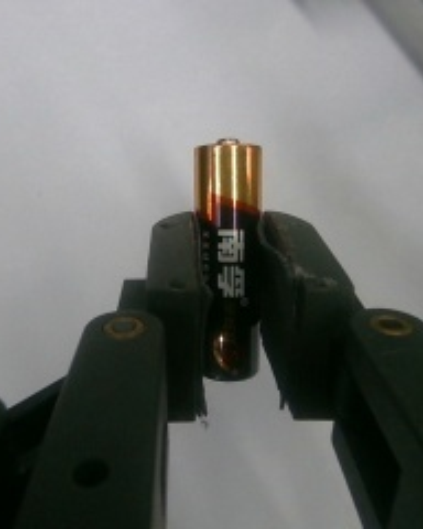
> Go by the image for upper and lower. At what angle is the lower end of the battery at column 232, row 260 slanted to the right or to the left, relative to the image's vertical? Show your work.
Ends: lower column 235, row 380; upper column 228, row 139
Result: 1° to the right.
